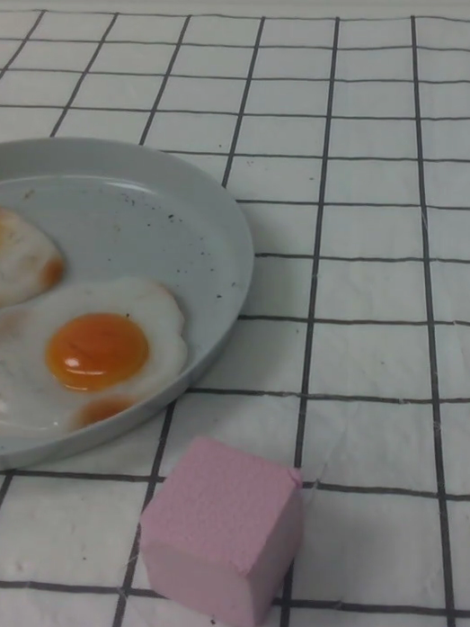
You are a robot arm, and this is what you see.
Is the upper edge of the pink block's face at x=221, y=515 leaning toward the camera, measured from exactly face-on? No.
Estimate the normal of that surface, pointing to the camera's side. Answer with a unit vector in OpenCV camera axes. x=-0.09, y=-0.71, z=-0.70
